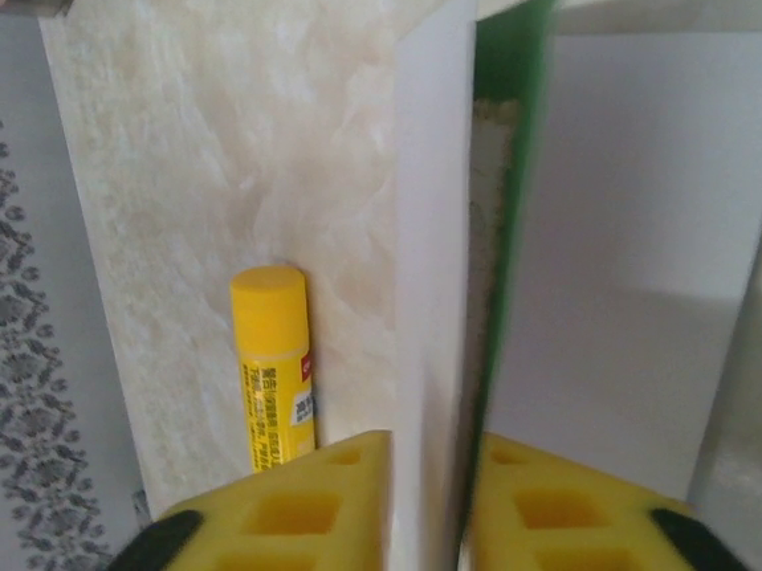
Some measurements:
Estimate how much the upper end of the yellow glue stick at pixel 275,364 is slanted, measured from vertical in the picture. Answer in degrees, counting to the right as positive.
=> -5
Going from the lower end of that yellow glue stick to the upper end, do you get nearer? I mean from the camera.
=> yes
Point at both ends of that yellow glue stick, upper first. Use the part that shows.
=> 266,266 and 284,467
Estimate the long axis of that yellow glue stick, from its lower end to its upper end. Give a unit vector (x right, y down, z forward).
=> x=-0.02, y=-0.94, z=-0.34
